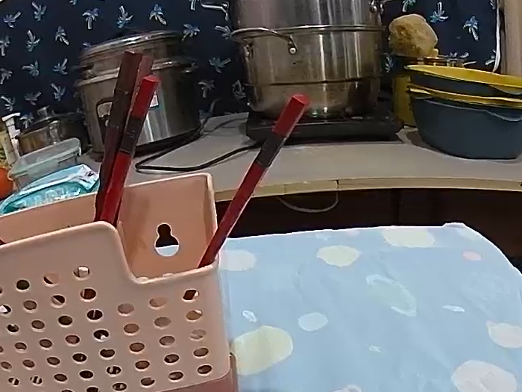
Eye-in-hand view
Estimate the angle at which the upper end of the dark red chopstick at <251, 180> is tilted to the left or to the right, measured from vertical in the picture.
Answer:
30 deg right.
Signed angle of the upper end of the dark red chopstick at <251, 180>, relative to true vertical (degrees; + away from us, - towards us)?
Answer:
-23
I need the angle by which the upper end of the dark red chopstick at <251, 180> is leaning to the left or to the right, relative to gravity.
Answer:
30 deg right.
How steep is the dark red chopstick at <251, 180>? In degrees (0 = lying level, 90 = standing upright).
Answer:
54 deg.
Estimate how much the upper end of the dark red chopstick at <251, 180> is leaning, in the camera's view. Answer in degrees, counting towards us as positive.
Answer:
36
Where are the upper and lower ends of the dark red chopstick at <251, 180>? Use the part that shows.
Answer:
<303, 95> and <202, 268>
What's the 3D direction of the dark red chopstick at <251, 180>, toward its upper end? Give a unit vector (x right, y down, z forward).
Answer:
(0.42, -0.71, -0.57)
